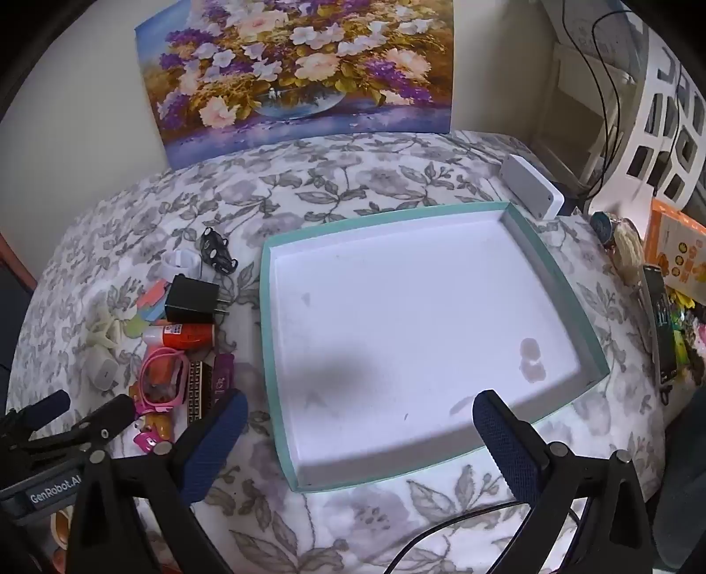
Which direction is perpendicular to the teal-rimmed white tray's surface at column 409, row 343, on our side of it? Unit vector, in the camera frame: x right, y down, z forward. x=-0.06, y=-0.56, z=-0.83
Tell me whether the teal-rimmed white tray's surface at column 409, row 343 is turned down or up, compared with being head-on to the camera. Up.
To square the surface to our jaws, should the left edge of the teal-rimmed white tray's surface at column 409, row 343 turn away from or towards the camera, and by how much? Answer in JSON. {"turn": "towards", "degrees": 3}
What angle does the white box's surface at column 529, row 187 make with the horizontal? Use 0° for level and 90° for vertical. 82 degrees.
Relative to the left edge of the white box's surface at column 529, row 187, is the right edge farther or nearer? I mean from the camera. Nearer.
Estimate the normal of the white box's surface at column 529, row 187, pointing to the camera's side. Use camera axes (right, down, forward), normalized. x=-0.97, y=0.15, z=-0.19
